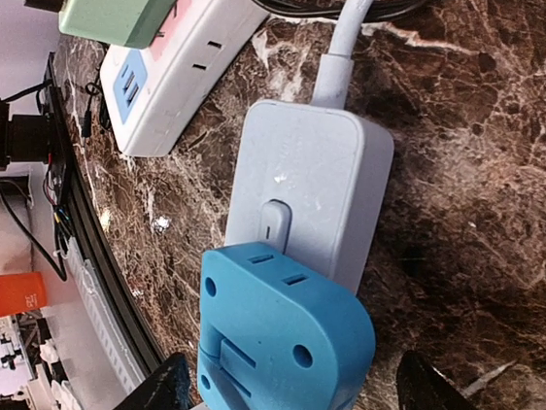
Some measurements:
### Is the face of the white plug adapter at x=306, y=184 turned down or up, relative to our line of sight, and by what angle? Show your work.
Normal (right, down, forward): (-0.69, 0.06, -0.72)
Result: Down by 1°

